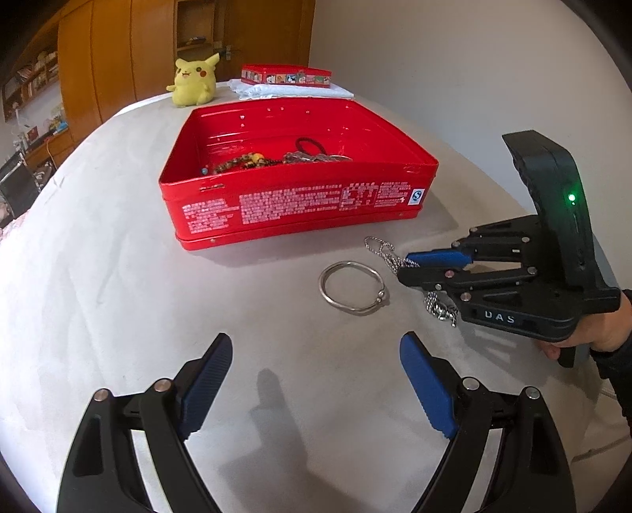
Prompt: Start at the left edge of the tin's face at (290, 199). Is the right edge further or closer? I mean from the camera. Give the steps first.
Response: Normal (right, down, forward): (0.30, 0.73, -0.62)
Result: Further.

